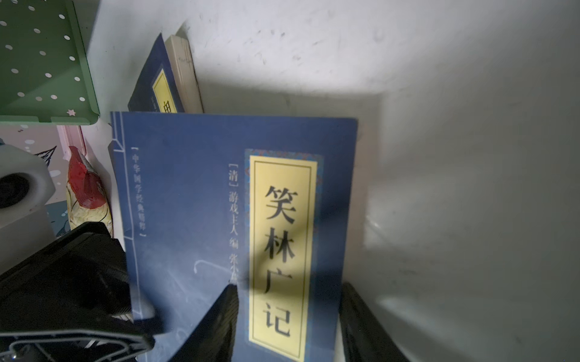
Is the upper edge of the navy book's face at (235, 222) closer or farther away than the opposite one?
closer

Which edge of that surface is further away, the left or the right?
left

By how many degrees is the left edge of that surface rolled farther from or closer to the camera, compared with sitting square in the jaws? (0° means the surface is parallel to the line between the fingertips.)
21 degrees farther

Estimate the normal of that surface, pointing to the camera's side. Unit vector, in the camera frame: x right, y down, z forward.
[-0.35, 0.18, -0.92]

